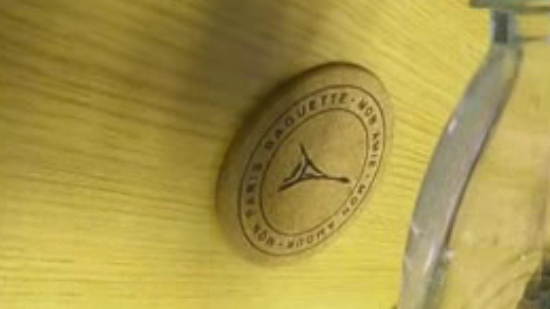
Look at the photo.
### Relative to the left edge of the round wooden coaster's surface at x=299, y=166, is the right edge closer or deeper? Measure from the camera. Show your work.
Normal (right, down, forward): [0.66, 0.29, -0.69]
Result: deeper

